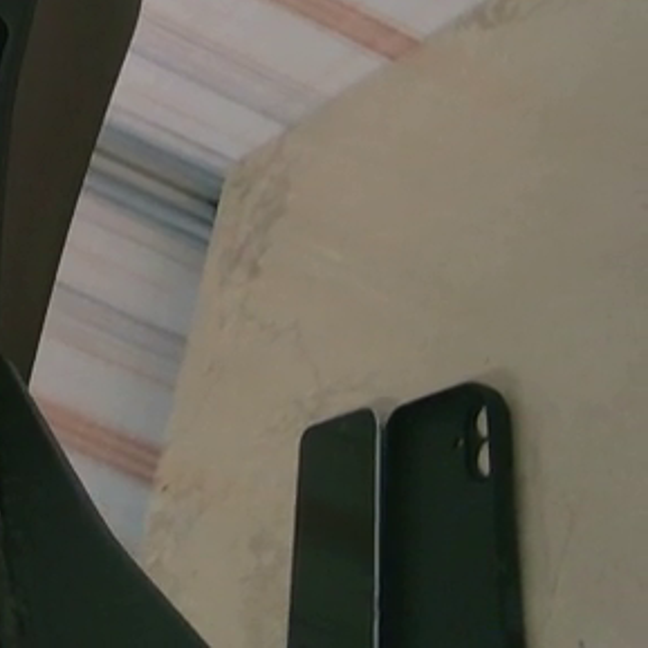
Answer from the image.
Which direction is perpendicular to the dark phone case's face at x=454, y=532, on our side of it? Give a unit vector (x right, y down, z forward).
(-0.79, -0.33, -0.51)
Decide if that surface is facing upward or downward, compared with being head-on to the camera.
up
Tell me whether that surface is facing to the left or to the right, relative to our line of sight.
left
